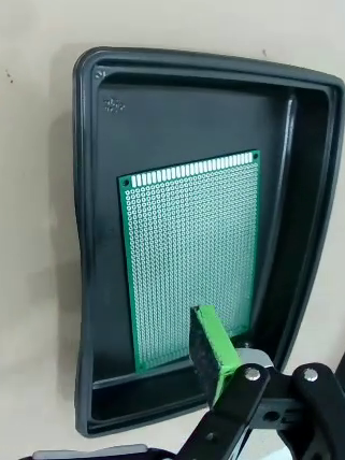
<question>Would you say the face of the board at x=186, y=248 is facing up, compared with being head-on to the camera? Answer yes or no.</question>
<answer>No.</answer>
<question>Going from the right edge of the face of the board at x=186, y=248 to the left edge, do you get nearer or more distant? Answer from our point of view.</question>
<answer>Nearer.</answer>
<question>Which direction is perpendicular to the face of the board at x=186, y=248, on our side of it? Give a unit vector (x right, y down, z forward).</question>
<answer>(0.46, 0.37, -0.81)</answer>
